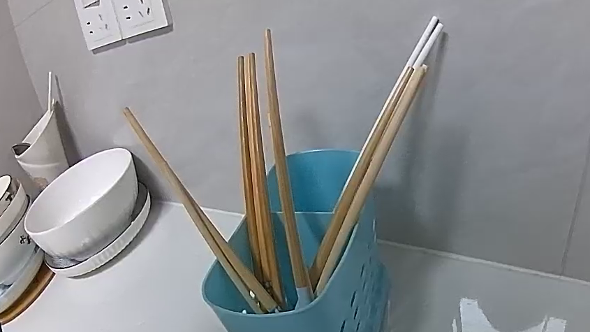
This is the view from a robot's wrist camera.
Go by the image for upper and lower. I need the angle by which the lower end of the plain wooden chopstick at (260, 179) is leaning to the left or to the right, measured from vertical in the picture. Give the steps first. Ends: lower (277, 304); upper (252, 53)
Result: 6 degrees right
